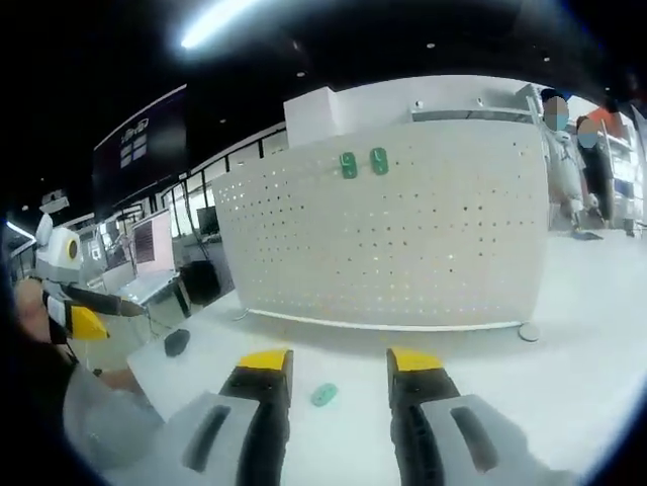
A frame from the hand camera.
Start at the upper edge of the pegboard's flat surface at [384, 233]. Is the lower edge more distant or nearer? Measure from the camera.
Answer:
More distant
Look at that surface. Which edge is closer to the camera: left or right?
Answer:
Right
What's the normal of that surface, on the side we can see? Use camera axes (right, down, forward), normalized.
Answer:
[-0.42, 0.27, -0.87]
